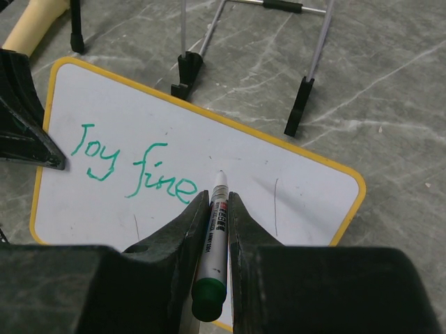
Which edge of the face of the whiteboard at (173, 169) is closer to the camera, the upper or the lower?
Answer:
upper
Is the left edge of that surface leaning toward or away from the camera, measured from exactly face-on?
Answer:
away
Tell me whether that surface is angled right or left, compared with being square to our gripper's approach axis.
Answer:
left
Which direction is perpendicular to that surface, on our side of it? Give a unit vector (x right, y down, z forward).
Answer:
x=-0.20, y=0.25, z=-0.95
